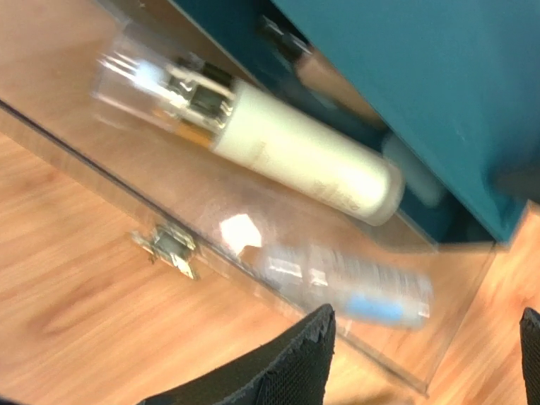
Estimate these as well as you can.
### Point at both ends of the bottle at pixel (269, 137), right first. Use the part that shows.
(401, 199) and (101, 57)

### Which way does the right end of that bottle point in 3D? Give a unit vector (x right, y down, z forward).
x=0.92, y=0.38, z=0.14

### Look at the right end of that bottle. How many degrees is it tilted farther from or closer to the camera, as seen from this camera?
farther from the camera by 5 degrees

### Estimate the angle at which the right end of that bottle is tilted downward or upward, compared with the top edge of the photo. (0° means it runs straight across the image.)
downward by 25 degrees

